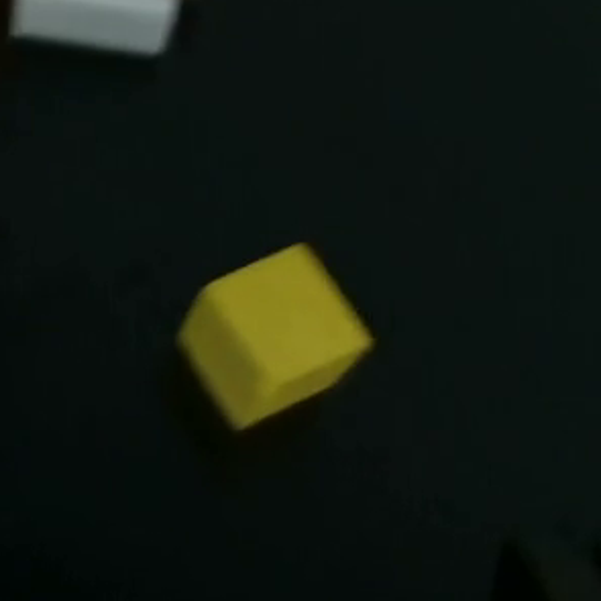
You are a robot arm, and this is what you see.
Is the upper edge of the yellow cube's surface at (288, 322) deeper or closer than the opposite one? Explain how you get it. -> Normal (right, down, forward): (0.31, -0.42, -0.86)
Result: deeper
